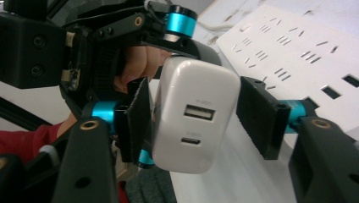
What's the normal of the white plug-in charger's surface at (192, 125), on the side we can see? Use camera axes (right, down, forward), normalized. (0.04, 0.27, -0.96)
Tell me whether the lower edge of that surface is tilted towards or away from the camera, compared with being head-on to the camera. away from the camera
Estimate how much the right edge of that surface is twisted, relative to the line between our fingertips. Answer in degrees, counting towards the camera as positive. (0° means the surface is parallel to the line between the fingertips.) -2
